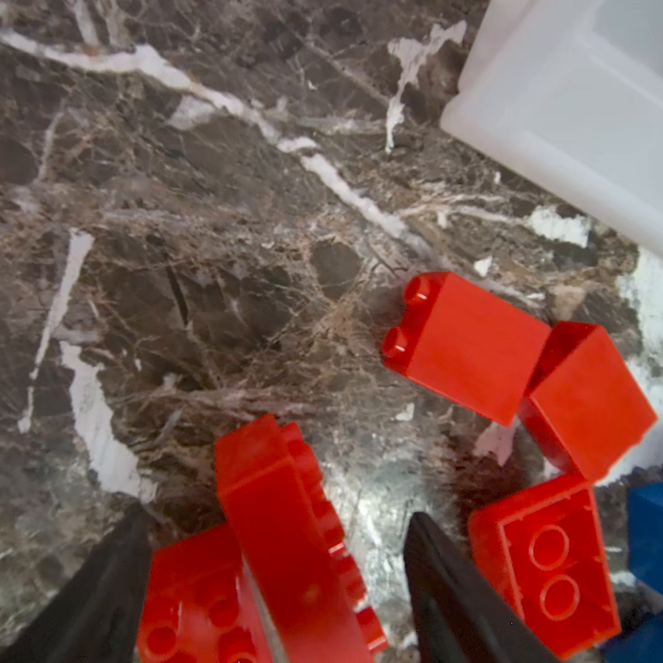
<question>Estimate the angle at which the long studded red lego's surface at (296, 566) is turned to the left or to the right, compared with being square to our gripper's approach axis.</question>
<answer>7° right.</answer>
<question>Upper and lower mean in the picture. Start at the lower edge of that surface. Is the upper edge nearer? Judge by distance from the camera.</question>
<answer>Yes.</answer>
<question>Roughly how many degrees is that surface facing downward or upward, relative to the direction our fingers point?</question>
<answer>22° up.</answer>
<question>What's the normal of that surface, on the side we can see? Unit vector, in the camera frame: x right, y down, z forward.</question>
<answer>[0.26, 0.14, -0.96]</answer>
